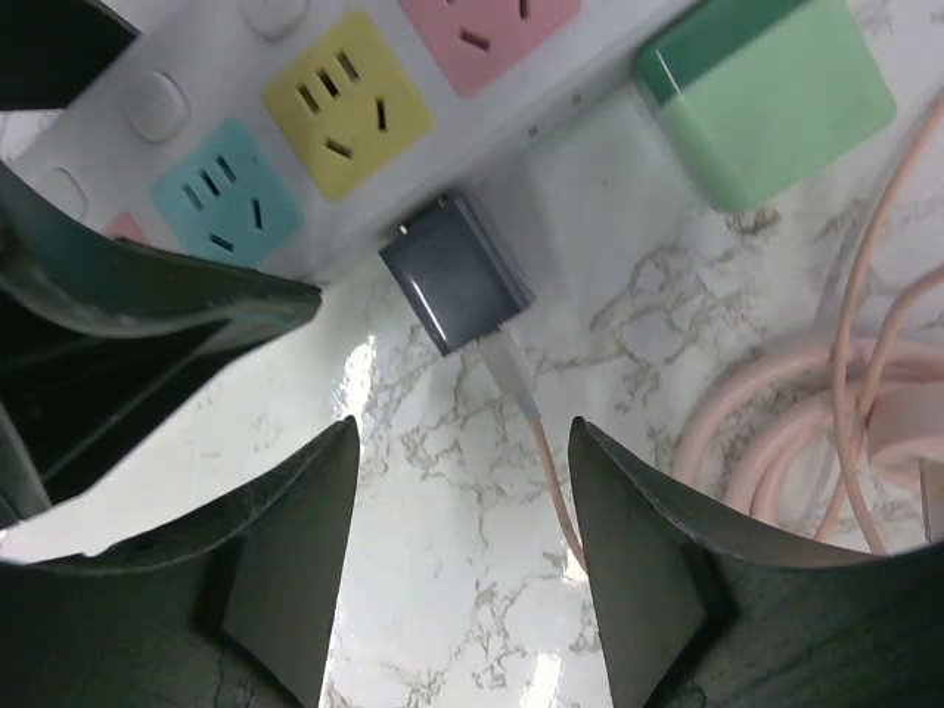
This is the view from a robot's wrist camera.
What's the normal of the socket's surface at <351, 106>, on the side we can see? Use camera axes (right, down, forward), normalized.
x=-0.16, y=0.17, z=-0.97

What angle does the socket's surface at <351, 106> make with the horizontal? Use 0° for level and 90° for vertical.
1 degree.

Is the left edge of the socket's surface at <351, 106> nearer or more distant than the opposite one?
More distant.

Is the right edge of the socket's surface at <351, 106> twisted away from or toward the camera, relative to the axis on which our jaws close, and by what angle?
Toward by 10 degrees.

